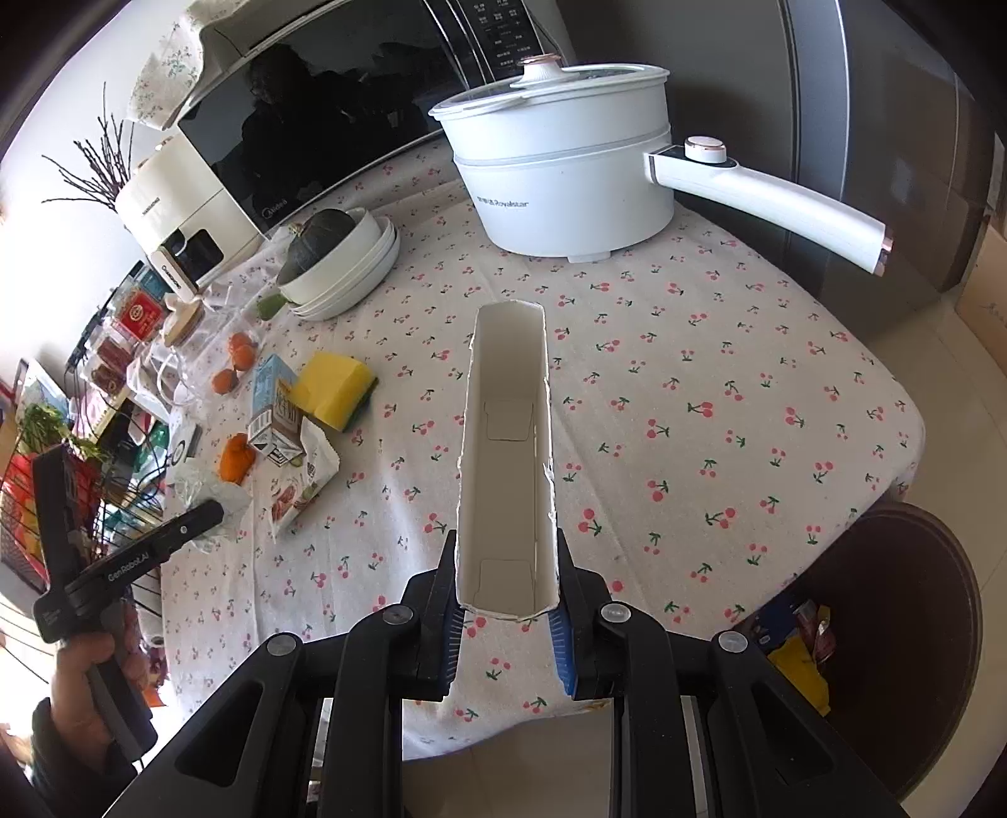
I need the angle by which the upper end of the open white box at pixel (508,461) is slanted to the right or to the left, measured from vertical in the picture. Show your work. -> Ends: upper (508,301); lower (509,621)
Result: 0°.
